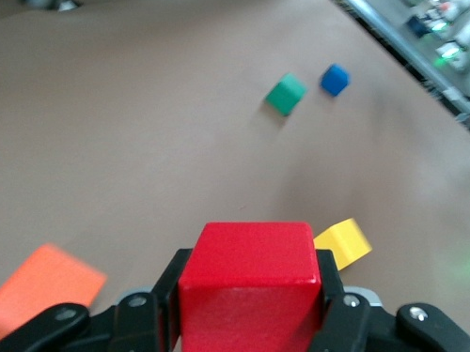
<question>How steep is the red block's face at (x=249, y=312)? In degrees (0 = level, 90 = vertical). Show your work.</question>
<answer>Normal (right, down, forward): [-0.10, 0.28, -0.95]
Up: [0.53, -0.54, -0.66]
Result: 65°.</answer>
